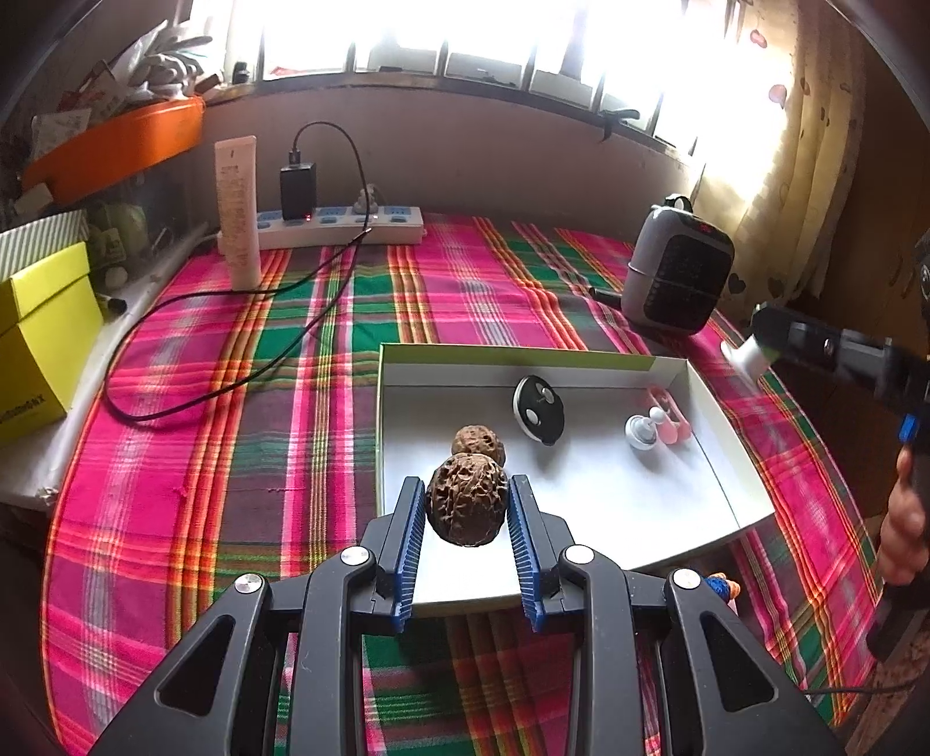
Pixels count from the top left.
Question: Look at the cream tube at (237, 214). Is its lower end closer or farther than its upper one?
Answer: farther

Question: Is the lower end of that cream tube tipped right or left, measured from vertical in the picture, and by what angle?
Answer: 4 deg right

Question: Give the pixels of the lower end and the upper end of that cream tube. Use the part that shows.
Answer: (246, 290) and (236, 138)

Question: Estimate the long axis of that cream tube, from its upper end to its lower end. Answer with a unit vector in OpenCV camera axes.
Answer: (-0.15, 0.78, 0.61)

